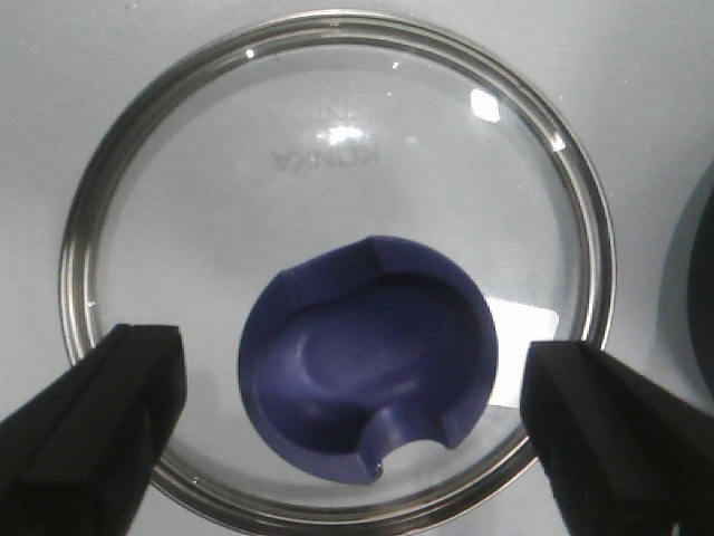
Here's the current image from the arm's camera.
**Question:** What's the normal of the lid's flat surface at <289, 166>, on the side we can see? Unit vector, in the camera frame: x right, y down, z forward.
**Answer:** (0.09, 0.22, -0.97)

